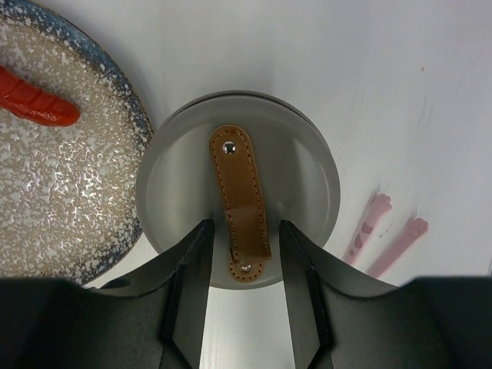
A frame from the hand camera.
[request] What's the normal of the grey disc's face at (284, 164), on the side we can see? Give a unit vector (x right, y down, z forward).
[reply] x=0.11, y=0.28, z=-0.95
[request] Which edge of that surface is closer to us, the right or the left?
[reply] Left.
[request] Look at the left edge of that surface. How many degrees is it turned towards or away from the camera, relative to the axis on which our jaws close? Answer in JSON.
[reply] {"direction": "towards", "degrees": 7}
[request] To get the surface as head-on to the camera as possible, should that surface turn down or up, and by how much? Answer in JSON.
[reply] {"turn": "up", "degrees": 13}
